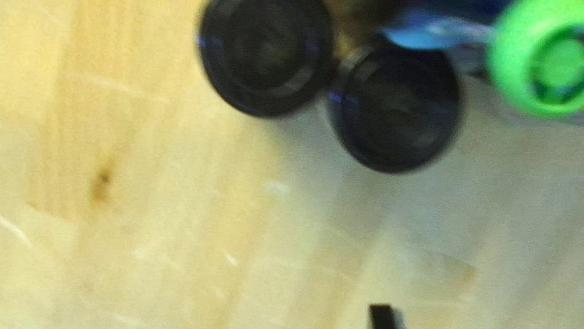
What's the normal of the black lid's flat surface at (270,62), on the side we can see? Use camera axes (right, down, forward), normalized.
[0.08, 0.06, -0.99]
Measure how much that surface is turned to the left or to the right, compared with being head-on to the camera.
right by 3°
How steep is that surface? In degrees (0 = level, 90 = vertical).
4°
